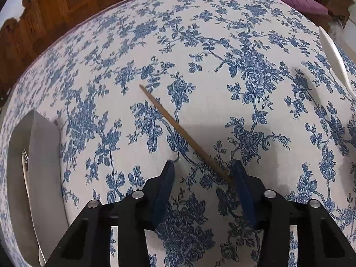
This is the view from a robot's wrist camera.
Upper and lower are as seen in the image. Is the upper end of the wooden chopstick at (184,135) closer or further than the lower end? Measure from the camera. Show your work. Ends: upper (139,84); lower (232,183)
Axis, lower to upper (right, down, forward): (-0.61, -0.67, 0.41)
Result: Further.
